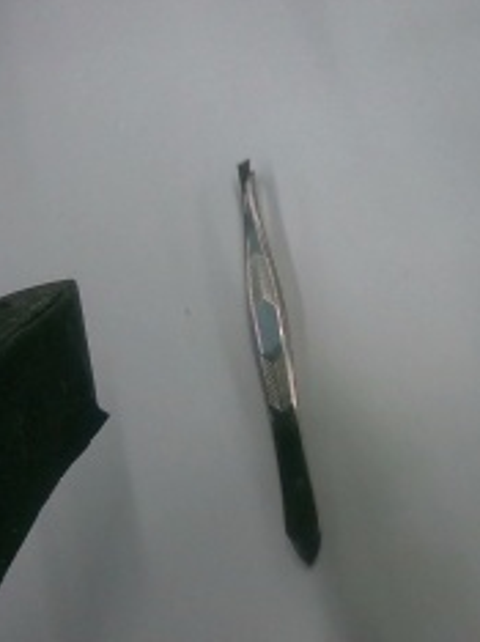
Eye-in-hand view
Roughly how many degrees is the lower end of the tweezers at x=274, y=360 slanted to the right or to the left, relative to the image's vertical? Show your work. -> Ends: lower x=310, y=563; upper x=240, y=163
Result: To the right by 10 deg
